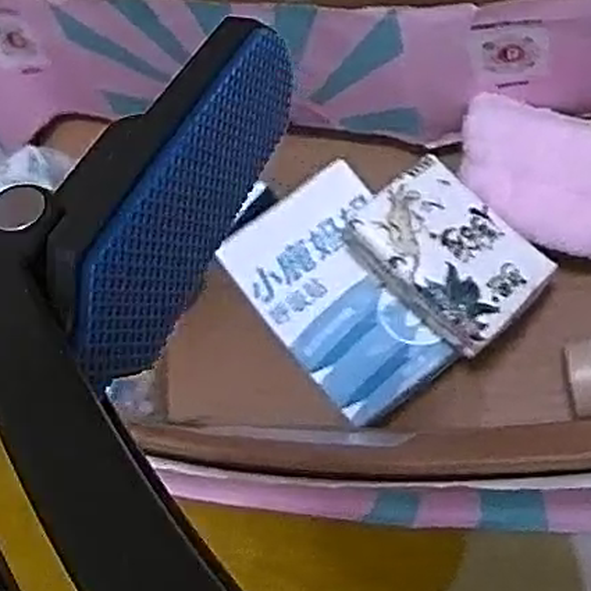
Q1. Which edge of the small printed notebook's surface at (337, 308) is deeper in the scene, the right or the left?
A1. the left edge

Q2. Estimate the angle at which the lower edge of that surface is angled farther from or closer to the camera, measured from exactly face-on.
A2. 6° closer to the camera

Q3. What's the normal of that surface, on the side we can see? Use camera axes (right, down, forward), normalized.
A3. x=-0.24, y=-0.12, z=-0.96

